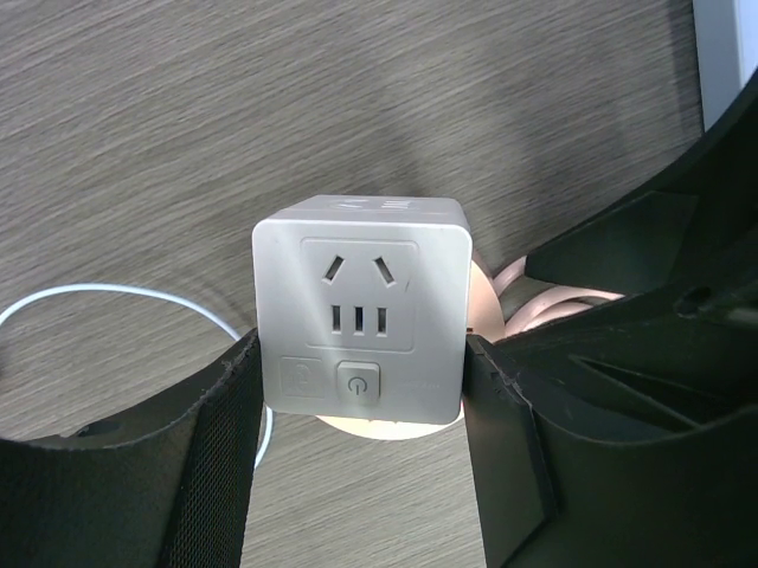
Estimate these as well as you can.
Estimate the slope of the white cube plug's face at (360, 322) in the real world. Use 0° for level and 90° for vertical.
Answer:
10°.
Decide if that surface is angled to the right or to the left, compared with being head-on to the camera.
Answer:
Left.
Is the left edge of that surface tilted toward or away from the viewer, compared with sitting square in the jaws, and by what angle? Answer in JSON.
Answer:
{"direction": "away", "degrees": 7}
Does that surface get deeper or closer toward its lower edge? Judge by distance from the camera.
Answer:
Deeper.
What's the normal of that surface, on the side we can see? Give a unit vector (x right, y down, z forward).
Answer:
x=-0.10, y=0.23, z=-0.97
